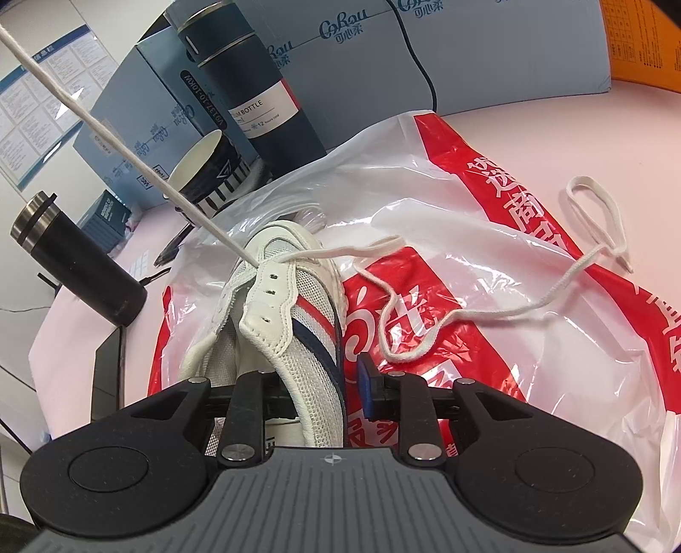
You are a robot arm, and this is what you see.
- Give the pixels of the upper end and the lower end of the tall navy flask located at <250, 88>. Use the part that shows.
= <202, 9> and <299, 170>
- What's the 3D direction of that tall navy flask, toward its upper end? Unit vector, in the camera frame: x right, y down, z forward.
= (-0.37, -0.62, -0.69)
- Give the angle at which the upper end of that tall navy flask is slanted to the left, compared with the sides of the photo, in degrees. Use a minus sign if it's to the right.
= 31
